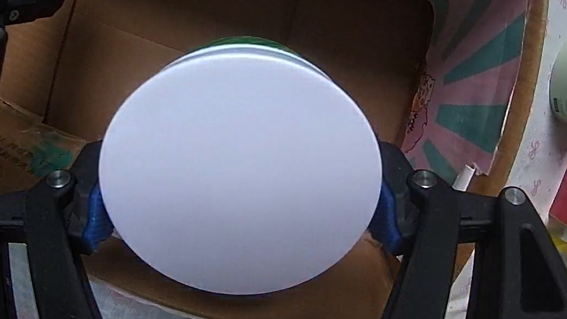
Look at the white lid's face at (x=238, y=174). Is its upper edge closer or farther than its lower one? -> Closer
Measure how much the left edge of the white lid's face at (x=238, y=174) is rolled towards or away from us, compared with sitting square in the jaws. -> 0°
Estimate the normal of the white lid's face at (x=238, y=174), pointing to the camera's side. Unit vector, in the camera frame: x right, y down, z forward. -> [0.13, 0.30, -0.94]
